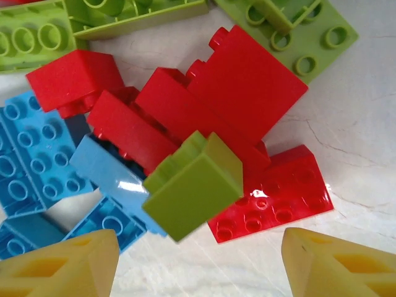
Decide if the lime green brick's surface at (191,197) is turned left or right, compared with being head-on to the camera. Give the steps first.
Normal (right, down, forward): (-0.17, 0.29, -0.94)
Result: left
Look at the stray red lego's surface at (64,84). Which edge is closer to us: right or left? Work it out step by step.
Normal (right, down, forward): (-0.14, 0.34, -0.93)
Result: right
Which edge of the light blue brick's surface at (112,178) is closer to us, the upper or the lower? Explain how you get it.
Normal (right, down, forward): (-0.16, 0.27, -0.95)
Result: upper
